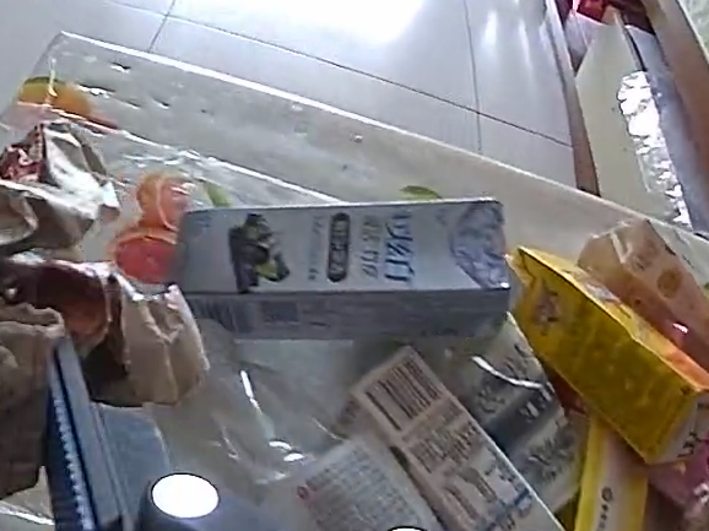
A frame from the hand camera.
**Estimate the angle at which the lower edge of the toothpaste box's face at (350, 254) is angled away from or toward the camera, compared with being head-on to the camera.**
36 degrees toward the camera.

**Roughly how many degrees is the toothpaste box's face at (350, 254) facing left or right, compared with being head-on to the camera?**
3 degrees left.

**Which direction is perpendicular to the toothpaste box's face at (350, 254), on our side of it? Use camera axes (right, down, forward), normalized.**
(-0.04, -0.58, -0.81)

